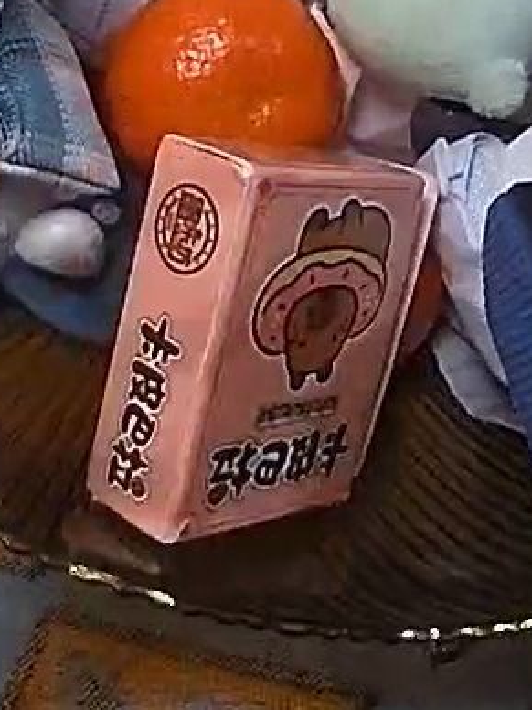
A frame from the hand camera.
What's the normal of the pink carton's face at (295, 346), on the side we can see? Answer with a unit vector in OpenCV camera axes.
x=0.70, y=0.30, z=-0.65
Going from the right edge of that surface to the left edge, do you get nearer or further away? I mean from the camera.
nearer
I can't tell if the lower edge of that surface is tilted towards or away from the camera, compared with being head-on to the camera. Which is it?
away
